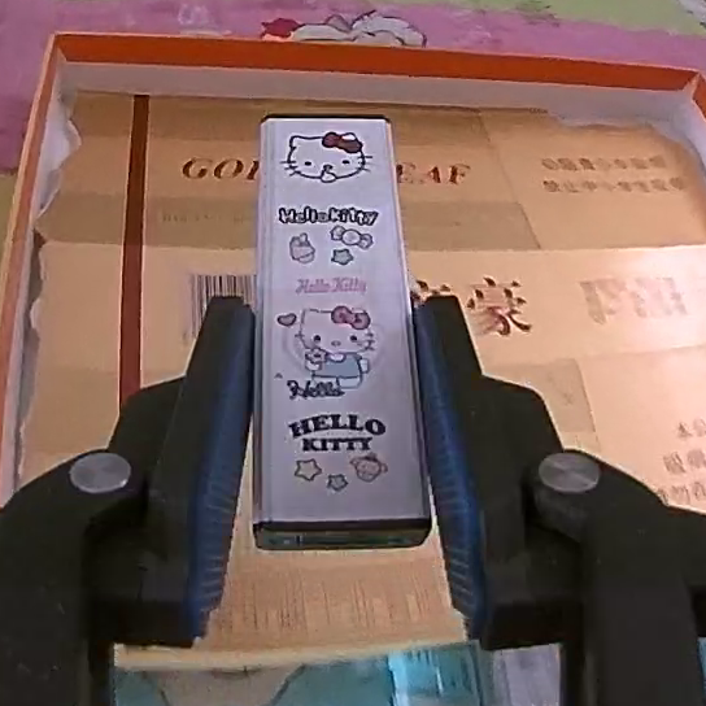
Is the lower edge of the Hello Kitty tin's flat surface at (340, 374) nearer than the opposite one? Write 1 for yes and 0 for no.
1
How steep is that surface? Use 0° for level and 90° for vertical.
9 deg
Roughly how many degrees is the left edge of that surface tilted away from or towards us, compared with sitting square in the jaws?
2 deg towards us
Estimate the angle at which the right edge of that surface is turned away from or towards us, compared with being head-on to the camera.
3 deg away from us
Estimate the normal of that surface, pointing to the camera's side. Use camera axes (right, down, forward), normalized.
(0.07, -0.41, -0.91)
